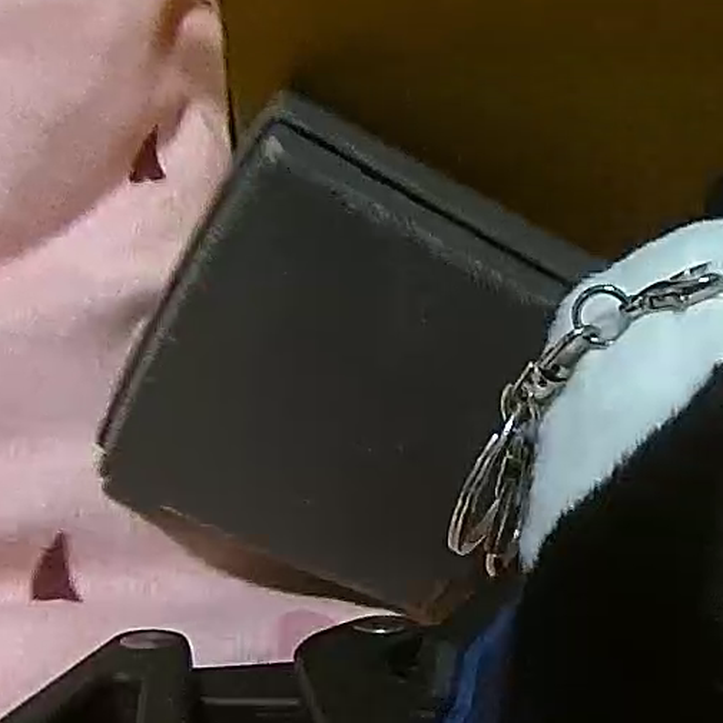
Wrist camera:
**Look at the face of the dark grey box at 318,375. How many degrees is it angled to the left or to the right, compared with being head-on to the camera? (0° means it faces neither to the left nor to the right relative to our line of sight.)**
3 deg to the left

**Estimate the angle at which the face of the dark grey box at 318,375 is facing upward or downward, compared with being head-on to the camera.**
30 deg downward

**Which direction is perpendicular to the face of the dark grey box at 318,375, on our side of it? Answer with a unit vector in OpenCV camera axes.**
x=-0.01, y=0.48, z=-0.88

